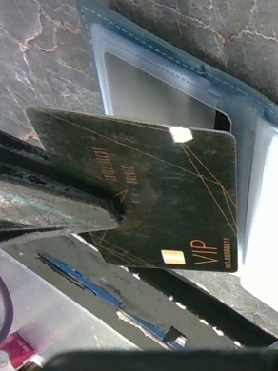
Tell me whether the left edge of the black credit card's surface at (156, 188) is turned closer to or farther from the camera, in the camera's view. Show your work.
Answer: Normal (right, down, forward): (-0.25, 0.62, -0.74)
Result: Farther.
